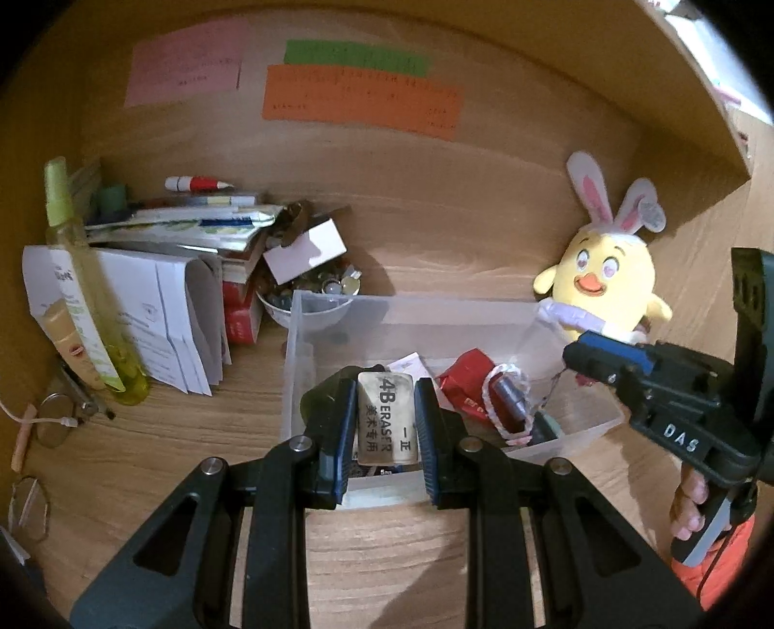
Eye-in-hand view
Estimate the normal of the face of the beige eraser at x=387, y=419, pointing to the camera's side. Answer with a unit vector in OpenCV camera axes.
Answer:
[0.07, -0.53, -0.84]
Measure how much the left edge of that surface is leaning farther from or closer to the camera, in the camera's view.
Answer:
closer by 4 degrees
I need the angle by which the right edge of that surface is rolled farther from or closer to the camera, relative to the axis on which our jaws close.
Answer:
farther by 3 degrees
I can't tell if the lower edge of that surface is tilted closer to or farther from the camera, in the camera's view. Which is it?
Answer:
closer
